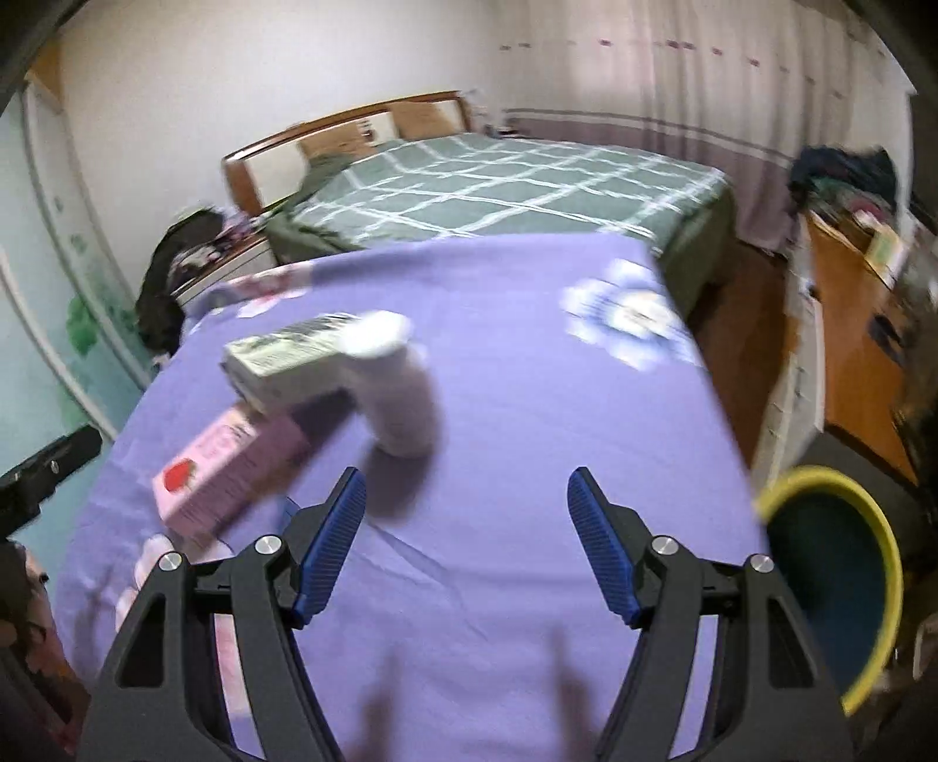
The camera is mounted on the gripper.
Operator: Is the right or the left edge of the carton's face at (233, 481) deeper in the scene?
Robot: Right.
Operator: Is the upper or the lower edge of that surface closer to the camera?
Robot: Upper.
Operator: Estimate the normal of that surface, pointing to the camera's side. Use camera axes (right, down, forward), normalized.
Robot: (0.76, 0.35, -0.55)
